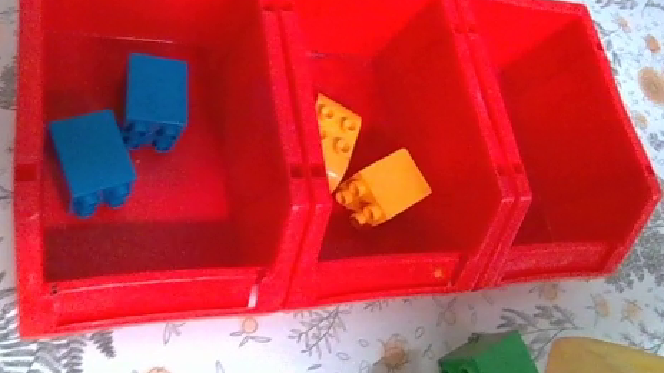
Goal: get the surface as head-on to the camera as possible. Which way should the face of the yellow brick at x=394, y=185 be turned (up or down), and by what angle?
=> turn it 22 degrees down
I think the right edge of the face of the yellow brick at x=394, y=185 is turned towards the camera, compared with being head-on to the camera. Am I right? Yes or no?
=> no
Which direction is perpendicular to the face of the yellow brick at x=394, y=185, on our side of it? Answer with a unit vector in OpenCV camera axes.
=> (0.44, -0.32, -0.84)
